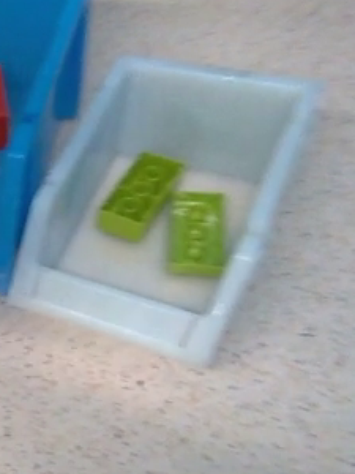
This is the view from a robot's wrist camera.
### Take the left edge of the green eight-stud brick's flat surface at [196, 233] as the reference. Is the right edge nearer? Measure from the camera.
No.

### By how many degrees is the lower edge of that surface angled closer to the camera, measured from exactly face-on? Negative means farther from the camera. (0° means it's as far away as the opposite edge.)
38

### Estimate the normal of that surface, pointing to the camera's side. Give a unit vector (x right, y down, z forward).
[0.17, -0.60, -0.78]

